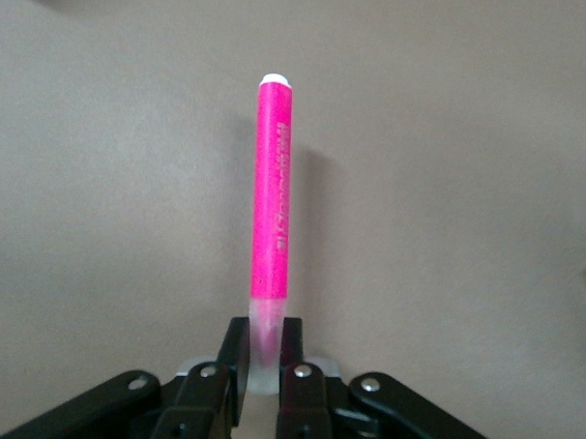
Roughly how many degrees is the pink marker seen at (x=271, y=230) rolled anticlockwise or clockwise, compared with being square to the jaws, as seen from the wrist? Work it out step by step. Ends: upper (x=277, y=74); lower (x=264, y=393)
Axis, lower to upper (right, down, forward): (0.03, -0.99, 0.11)
Fingers: (0.00, -0.12, 0.99)
Result: 3 degrees clockwise
